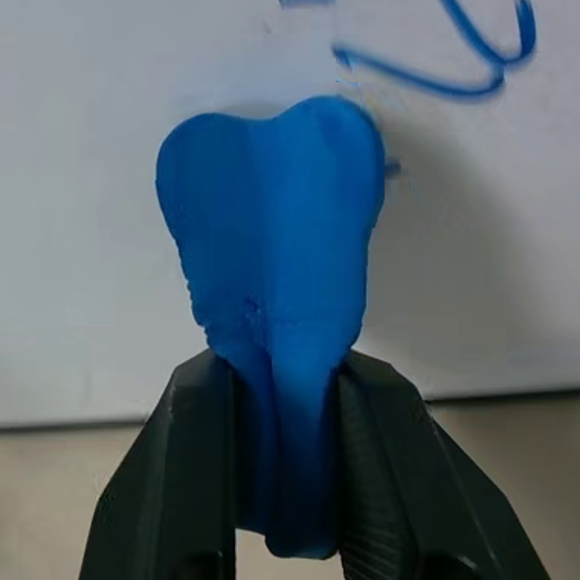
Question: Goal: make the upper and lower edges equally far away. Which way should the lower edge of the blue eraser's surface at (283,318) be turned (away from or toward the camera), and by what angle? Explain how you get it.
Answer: Normal (right, down, forward): x=-0.14, y=-0.16, z=-0.98
Result: Turn it away from the camera by 7°

